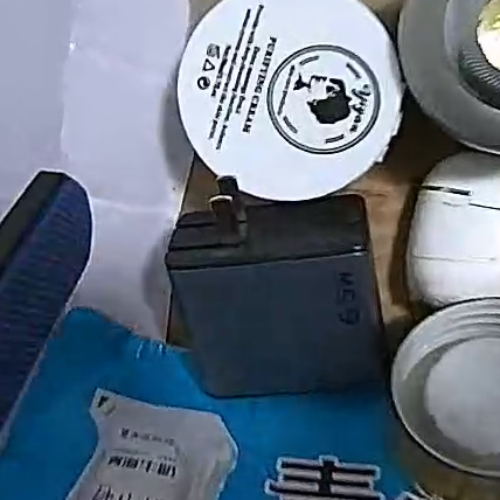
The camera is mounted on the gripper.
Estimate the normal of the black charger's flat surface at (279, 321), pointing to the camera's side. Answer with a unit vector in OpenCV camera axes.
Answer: x=-0.11, y=0.52, z=-0.85
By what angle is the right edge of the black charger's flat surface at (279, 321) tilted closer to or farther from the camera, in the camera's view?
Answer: 5 degrees closer
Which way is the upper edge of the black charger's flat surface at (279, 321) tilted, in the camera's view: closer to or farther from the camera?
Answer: closer
